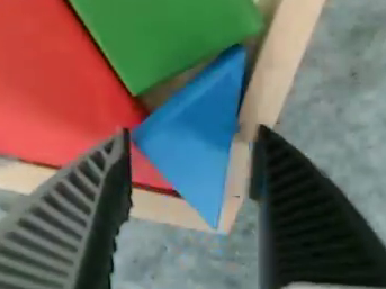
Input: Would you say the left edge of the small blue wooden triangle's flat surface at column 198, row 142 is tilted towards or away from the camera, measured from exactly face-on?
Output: towards
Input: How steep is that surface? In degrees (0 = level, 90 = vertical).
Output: 14 degrees
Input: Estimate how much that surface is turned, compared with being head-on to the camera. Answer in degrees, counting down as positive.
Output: 34
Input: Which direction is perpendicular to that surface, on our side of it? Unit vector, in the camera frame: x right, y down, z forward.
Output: [0.24, 0.54, -0.81]
